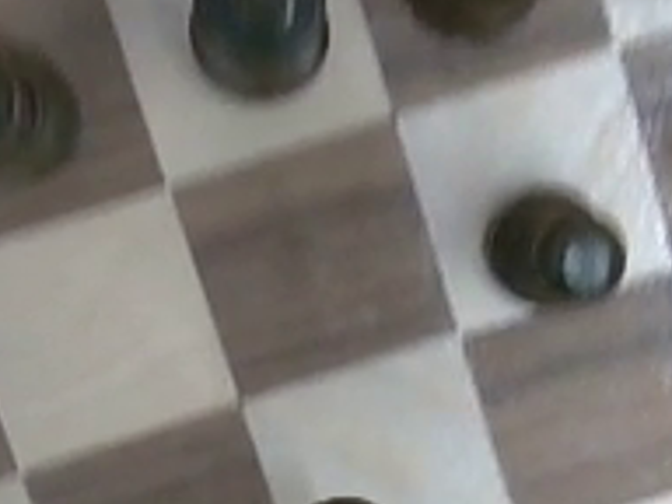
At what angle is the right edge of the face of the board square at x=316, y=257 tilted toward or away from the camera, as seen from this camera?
3 degrees away
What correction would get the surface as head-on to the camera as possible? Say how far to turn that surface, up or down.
Turn it 3 degrees up
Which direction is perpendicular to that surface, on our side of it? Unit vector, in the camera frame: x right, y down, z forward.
[0.06, 0.04, -1.00]
